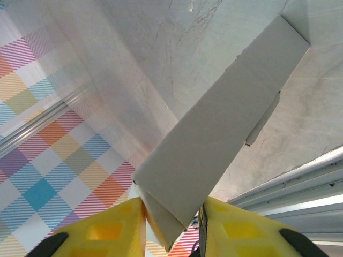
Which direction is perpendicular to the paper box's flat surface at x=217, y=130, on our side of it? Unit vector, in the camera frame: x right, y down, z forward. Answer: [0.23, -0.29, -0.93]
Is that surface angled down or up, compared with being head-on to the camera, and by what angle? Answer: Up by 18°.
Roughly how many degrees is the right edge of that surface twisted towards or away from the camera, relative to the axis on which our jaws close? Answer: Away by 14°.
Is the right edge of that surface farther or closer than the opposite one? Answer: Farther.
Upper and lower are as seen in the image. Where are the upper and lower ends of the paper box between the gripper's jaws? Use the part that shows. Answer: x=295, y=24 and x=142, y=228
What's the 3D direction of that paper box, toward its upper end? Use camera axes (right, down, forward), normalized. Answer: [0.61, -0.71, 0.36]
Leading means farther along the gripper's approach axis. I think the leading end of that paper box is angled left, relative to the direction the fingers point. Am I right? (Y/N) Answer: N
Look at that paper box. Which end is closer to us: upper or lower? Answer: Lower.
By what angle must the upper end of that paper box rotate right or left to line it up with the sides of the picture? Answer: Turn it left by 37°.
